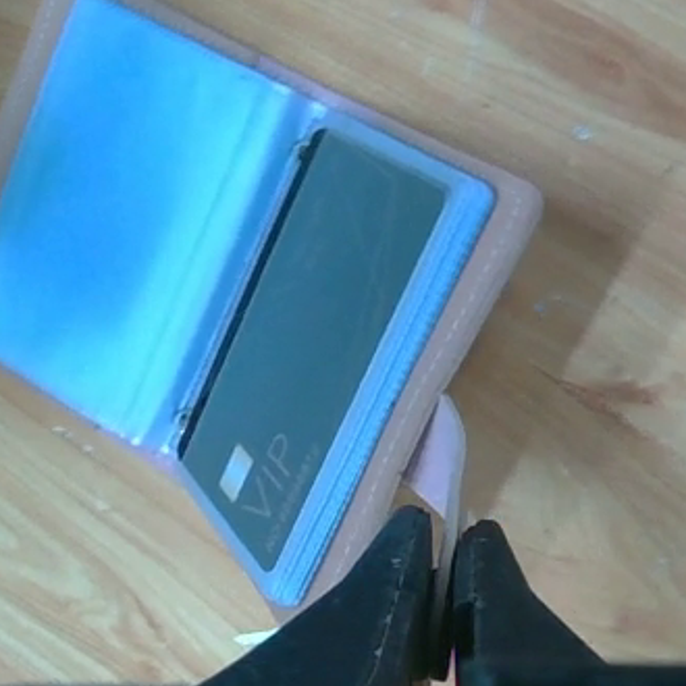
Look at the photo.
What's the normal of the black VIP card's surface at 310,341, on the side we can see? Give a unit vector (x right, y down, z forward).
[-0.76, -0.22, -0.61]
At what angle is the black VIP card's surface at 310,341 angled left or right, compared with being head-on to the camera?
left by 53°
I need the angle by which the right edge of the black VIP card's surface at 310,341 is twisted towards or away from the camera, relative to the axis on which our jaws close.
towards the camera by 40°
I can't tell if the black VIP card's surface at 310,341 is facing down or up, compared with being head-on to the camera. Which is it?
up
